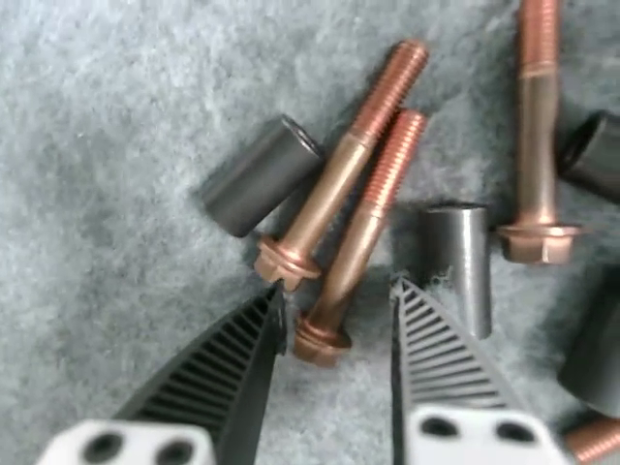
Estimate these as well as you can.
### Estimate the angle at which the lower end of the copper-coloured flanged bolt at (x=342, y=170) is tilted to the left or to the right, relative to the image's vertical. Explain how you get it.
Ends: lower (x=274, y=285); upper (x=419, y=42)
Result: 31 deg left

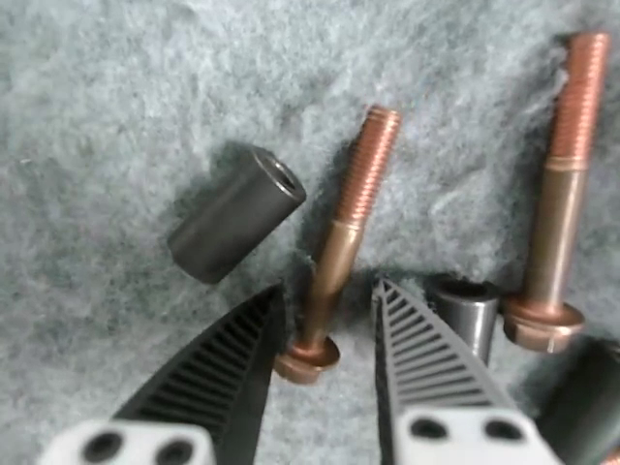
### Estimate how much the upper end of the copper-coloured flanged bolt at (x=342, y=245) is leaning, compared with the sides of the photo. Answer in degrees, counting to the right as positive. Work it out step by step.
Ends: upper (x=384, y=108); lower (x=300, y=384)
Result: 17

